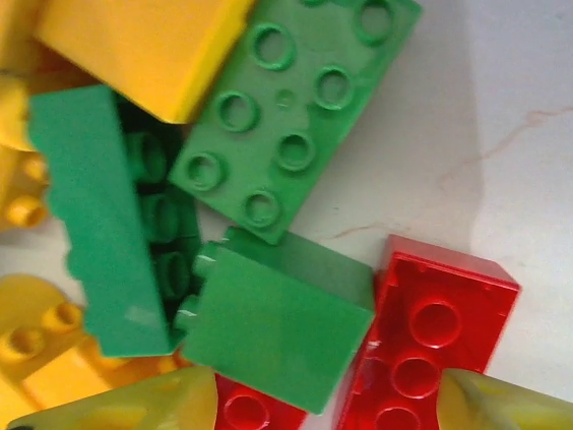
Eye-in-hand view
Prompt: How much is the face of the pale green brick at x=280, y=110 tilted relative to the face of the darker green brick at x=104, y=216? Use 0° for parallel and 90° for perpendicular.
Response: 3 degrees

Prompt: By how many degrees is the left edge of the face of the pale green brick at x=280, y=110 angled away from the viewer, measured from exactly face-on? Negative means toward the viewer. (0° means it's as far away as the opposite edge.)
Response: 10

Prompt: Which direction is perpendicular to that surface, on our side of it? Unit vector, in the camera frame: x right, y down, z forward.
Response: [-0.16, 0.22, -0.96]

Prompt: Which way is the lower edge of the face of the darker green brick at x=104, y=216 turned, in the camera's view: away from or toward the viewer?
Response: Away

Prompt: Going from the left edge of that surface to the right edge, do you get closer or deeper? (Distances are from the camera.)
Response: Closer

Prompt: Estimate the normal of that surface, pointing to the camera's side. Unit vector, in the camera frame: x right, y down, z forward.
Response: [-0.20, 0.21, -0.96]

